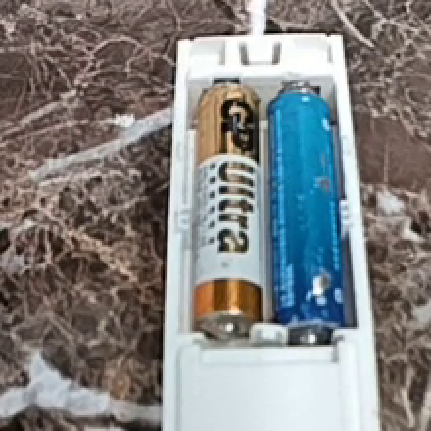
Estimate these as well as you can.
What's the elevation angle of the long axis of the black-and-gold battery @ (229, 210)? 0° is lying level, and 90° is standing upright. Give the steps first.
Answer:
Ends: upper (230, 83); lower (229, 337)
Axis, lower to upper (right, down, forward): [0.01, -0.85, 0.53]
Up: [-0.12, -0.52, -0.85]
Result: 1°
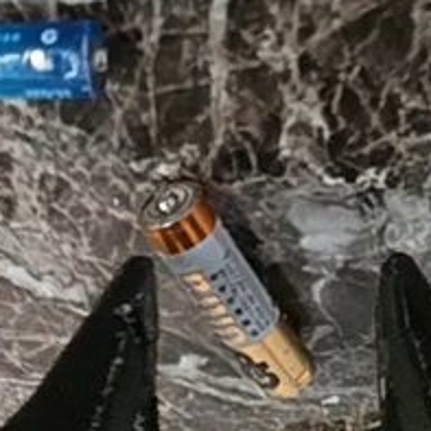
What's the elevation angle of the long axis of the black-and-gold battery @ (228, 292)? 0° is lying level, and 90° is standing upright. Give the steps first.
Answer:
Ends: upper (158, 188); lower (302, 393)
Axis, lower to upper (right, down, forward): [-0.43, -0.70, -0.57]
Up: [-0.08, 0.61, -0.78]
Result: 3°
